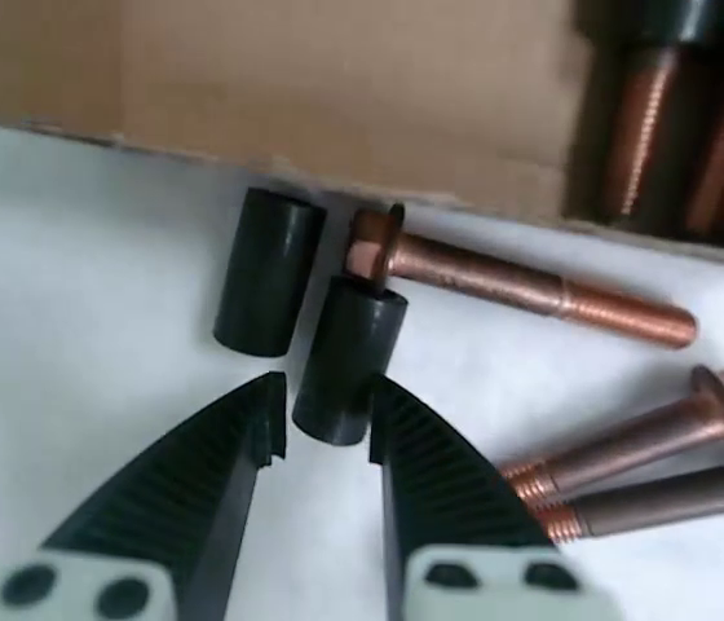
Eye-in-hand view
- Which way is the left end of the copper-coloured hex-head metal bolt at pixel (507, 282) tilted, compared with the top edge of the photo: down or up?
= Up
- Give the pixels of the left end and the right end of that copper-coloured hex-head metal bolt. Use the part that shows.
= (347, 238) and (696, 335)
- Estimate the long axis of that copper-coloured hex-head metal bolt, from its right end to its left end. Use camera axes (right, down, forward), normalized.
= [-0.96, -0.27, -0.07]
